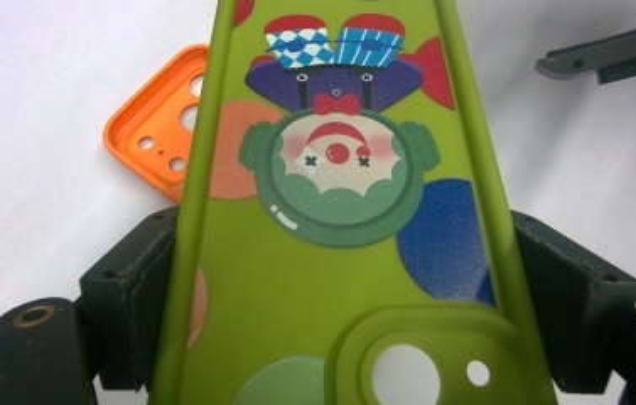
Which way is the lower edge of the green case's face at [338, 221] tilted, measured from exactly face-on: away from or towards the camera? Towards the camera
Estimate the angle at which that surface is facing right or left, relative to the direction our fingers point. Left by 2°
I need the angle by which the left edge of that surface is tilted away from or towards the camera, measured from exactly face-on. Towards the camera by 4°
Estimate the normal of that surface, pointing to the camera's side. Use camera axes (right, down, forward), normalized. x=0.01, y=-0.39, z=-0.92
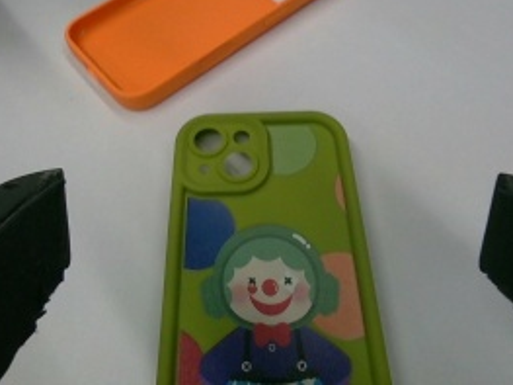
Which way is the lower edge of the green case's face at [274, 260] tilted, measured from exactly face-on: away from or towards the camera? Towards the camera
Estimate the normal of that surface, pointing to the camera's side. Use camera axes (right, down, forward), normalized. x=-0.02, y=-0.45, z=-0.89
